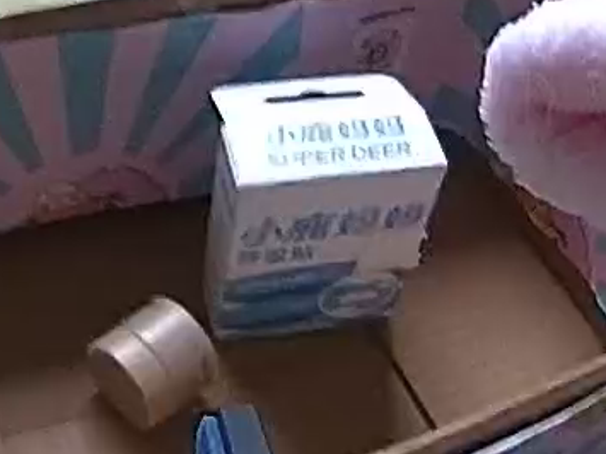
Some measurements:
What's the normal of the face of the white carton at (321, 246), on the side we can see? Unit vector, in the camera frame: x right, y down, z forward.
x=0.24, y=0.77, z=-0.60

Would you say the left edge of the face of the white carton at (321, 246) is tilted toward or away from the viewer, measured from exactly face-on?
toward

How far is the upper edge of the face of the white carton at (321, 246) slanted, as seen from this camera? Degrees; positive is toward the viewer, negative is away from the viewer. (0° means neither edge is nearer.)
53

